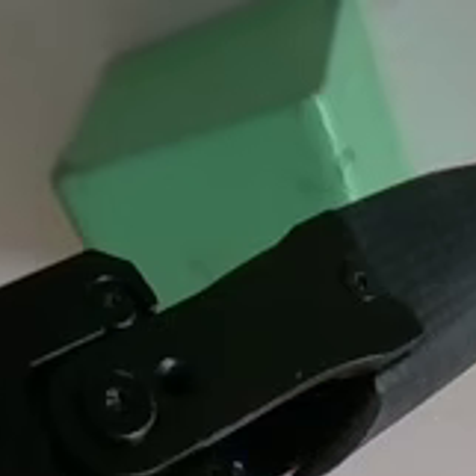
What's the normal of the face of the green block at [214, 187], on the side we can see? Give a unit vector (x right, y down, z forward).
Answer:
[-0.12, 0.43, -0.89]
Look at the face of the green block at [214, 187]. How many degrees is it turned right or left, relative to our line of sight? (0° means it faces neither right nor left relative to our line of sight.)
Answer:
8 degrees left
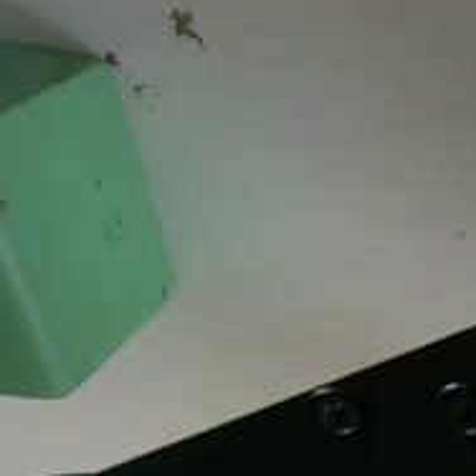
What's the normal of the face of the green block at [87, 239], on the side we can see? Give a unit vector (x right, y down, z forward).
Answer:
[0.92, 0.06, -0.39]
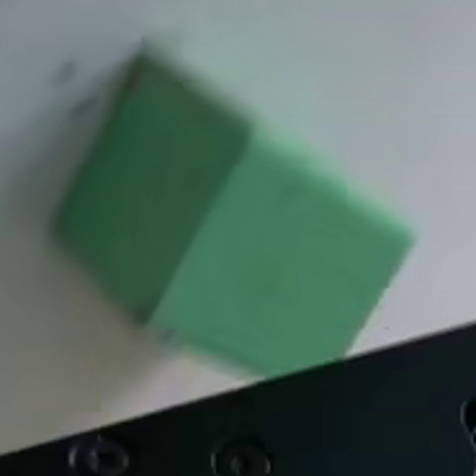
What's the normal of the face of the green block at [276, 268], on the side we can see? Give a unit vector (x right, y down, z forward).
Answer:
[0.45, 0.34, -0.82]
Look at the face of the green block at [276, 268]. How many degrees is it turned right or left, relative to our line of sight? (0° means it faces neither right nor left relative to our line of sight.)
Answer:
31 degrees right
